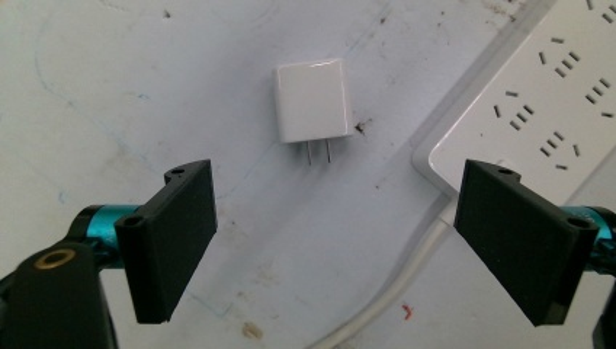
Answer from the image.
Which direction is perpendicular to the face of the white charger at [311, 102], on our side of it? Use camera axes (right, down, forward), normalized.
(-0.02, 0.05, -1.00)

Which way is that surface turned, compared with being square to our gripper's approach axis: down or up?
up

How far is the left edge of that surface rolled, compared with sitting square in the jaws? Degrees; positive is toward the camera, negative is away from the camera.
-1

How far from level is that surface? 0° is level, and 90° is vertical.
2 deg

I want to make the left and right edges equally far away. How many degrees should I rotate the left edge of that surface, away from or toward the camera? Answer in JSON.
{"turn": "none", "degrees": 0}

